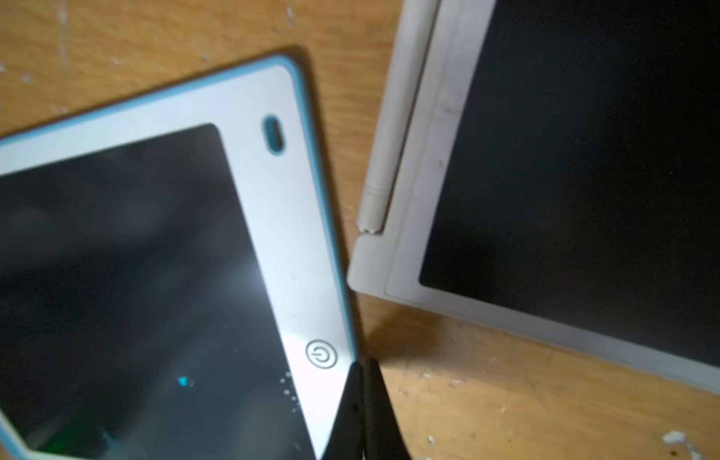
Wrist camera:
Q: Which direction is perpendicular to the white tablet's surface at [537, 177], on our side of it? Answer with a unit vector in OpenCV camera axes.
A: [-0.17, 0.33, -0.93]
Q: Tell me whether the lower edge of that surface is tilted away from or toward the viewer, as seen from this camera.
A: away
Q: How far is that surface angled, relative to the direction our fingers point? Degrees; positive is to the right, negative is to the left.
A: -11
